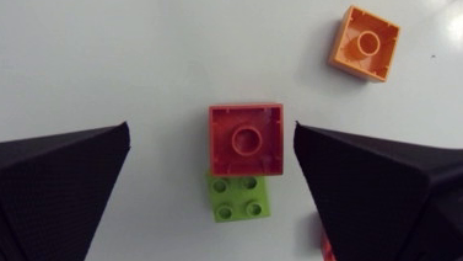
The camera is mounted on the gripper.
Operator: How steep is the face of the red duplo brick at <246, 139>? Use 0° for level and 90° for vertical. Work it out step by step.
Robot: Normal (right, down, forward): (0.01, 0.12, -0.99)
Up: (-0.14, 0.14, -0.98)
Result: 9°
